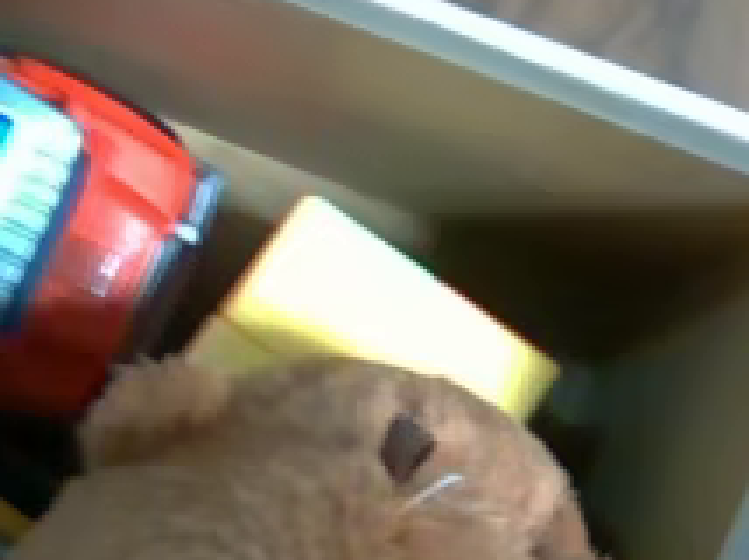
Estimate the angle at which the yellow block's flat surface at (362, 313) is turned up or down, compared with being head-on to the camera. 7 deg up.
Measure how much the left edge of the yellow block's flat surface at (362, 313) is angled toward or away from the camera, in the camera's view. 8 deg toward.
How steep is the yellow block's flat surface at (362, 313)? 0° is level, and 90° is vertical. 2 deg.
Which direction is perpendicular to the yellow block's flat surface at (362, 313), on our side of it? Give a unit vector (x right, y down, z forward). [0.15, -0.15, -0.98]
